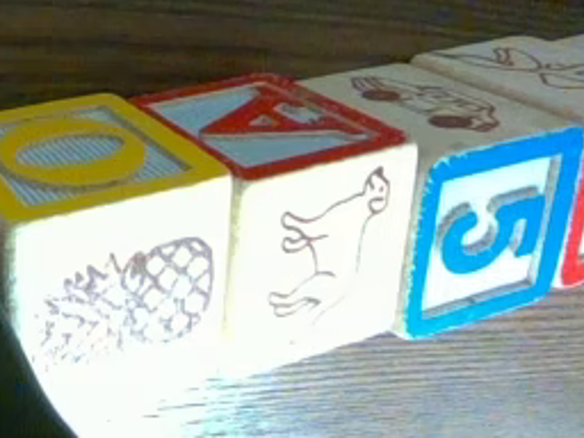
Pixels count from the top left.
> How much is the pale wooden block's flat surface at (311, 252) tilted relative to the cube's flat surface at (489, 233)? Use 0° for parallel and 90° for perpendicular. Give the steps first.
Normal (right, down, forward): [0.66, 0.41, -0.63]
Other normal: [0.65, 0.41, -0.64]
Result: 0 deg.
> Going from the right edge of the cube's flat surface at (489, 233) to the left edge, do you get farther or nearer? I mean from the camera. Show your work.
Normal (right, down, forward): [0.65, 0.41, -0.64]
Result: Nearer.
